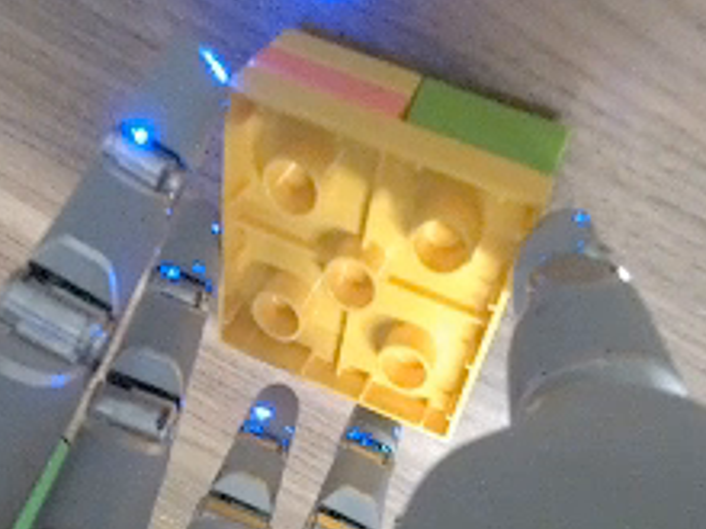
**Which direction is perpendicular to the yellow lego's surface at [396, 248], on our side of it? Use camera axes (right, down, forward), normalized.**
(-0.29, 0.44, -0.85)

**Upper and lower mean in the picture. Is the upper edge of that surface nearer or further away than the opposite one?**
nearer

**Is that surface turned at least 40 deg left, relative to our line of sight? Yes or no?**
no

